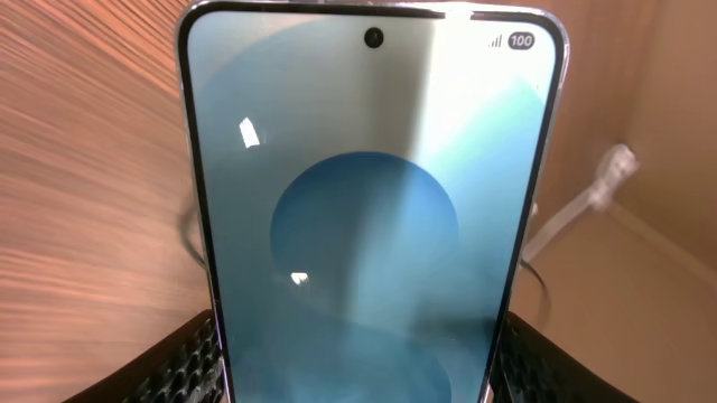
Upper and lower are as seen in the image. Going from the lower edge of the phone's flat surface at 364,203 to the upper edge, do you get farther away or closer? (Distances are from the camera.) Closer
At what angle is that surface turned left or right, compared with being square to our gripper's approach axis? 1 deg left
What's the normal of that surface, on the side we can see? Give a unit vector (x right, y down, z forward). [-0.02, 0.33, -0.94]
